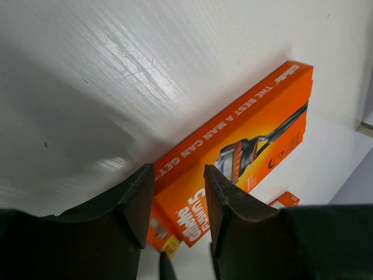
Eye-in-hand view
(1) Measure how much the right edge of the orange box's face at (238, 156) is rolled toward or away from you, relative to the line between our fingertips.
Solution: 36° away
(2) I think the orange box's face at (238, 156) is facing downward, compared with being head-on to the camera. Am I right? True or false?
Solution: true
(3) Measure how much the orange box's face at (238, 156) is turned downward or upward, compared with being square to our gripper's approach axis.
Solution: 19° up
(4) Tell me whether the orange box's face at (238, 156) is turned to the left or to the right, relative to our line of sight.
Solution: right
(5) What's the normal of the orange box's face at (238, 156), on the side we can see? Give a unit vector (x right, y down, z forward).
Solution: [0.58, 0.41, -0.70]
